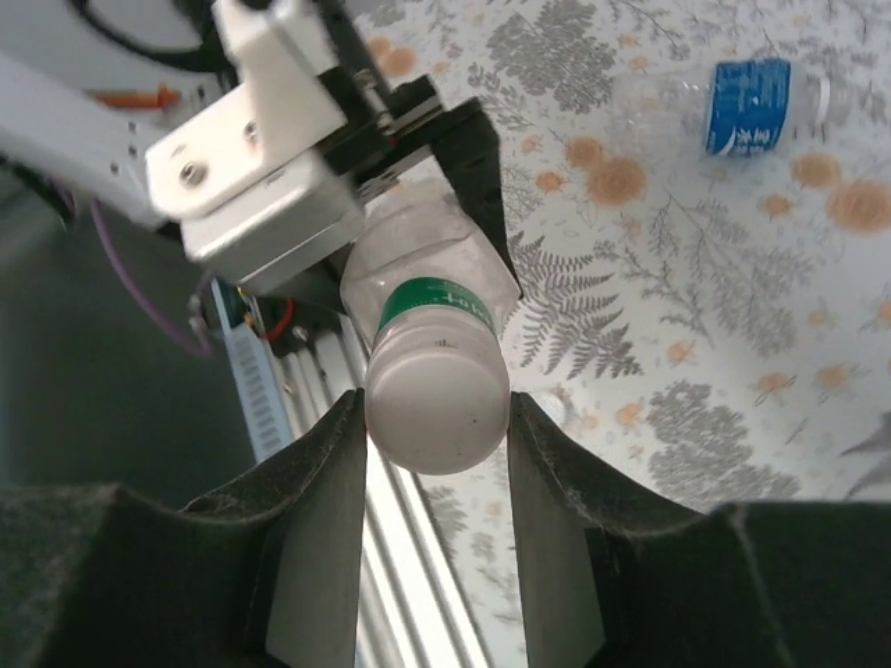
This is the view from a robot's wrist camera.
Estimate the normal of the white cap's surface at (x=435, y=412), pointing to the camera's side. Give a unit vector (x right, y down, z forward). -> x=0.01, y=0.36, z=-0.93
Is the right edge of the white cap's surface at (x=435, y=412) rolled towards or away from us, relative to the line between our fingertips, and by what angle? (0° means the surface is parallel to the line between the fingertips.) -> away by 1°
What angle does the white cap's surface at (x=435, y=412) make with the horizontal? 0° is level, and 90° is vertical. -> 44°
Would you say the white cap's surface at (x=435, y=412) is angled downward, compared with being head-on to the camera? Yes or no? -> yes
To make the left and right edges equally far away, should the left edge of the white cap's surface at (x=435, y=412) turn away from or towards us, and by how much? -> 0°
